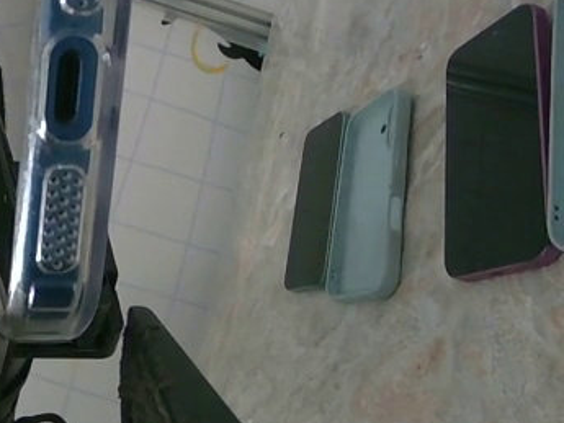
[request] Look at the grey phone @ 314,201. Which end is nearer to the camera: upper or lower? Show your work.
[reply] Ends: upper 327,111; lower 301,292
Axis, lower to upper (right, down, forward): [0.17, -0.95, 0.28]
Result: lower
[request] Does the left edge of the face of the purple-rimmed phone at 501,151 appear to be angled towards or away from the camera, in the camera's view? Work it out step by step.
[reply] Normal (right, down, forward): [-0.89, -0.26, -0.37]
Result: away
